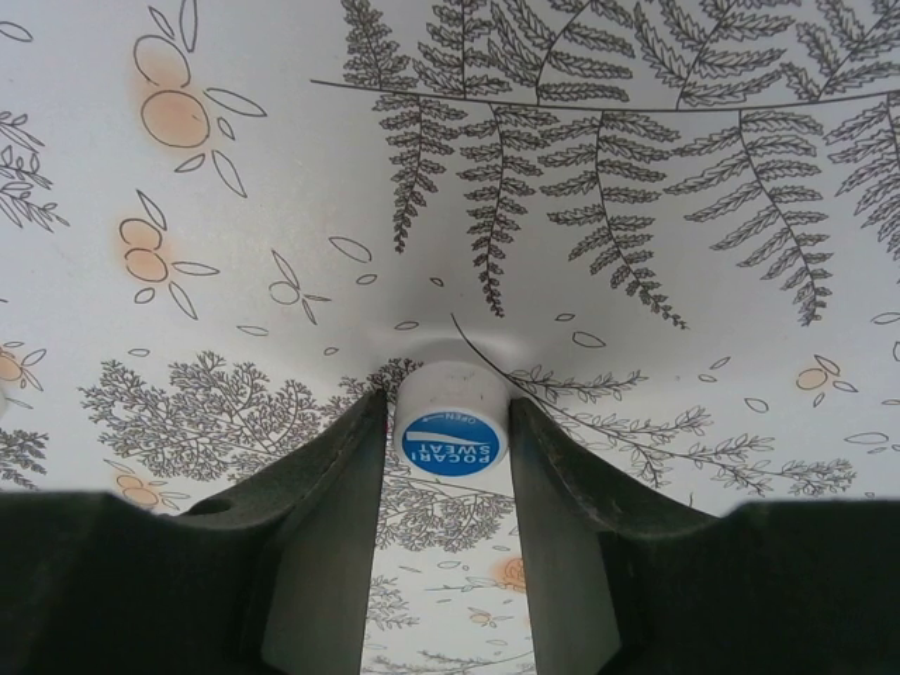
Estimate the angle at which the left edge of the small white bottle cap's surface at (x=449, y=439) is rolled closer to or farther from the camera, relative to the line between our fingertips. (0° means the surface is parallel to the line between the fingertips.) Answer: 3 degrees farther from the camera.
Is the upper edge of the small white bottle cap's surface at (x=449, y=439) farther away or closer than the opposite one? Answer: Closer.
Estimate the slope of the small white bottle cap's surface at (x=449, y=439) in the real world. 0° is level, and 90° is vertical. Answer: 4 degrees.
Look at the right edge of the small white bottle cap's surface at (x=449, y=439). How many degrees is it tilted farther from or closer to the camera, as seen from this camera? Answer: 4 degrees closer to the camera.
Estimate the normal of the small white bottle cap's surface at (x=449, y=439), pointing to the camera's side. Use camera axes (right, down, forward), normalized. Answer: (-0.05, 0.58, -0.82)
